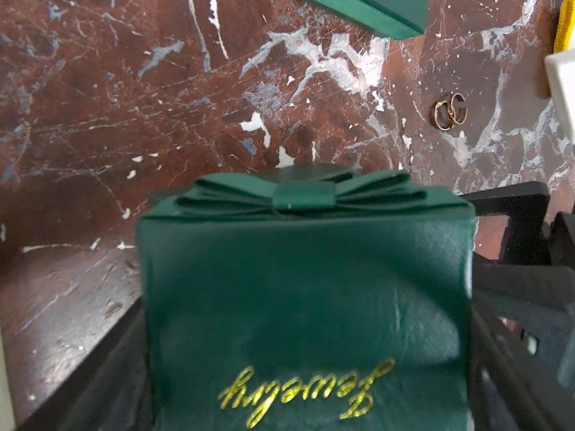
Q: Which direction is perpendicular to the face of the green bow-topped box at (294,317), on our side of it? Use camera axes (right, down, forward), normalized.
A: (-0.05, 0.25, -0.97)
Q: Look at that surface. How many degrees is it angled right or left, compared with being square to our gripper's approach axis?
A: 3° right
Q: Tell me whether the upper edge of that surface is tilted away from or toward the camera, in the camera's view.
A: toward the camera
